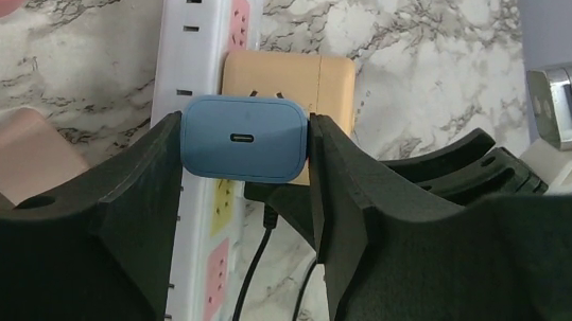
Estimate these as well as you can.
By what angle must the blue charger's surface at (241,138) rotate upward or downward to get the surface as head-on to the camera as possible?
Turn it 14 deg up.

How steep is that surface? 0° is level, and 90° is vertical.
46 deg.

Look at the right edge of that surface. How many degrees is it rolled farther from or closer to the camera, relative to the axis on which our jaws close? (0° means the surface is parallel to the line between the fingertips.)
6 deg closer.

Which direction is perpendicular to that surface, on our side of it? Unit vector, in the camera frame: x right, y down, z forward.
x=-0.06, y=0.28, z=-0.96

